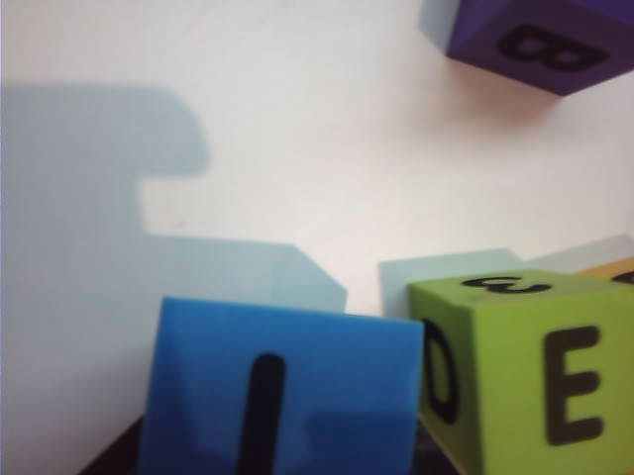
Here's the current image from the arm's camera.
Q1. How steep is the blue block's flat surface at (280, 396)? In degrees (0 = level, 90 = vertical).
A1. 15 degrees.

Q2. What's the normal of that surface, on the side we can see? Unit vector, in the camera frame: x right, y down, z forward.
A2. x=-0.01, y=-0.19, z=-0.98

